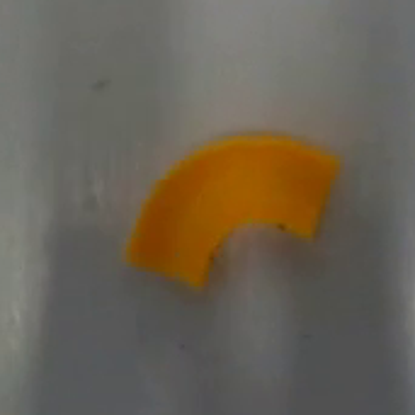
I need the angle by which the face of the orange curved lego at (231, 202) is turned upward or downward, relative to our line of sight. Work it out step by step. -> Normal (right, down, forward): x=-0.07, y=0.05, z=-1.00
Result: Downward by 3°.
